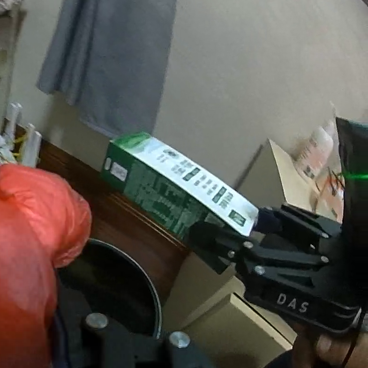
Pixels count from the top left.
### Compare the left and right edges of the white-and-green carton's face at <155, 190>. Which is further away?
left

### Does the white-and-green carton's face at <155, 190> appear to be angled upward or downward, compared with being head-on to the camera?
down

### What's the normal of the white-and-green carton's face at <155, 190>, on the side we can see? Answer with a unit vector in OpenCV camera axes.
[-0.36, 0.32, -0.88]

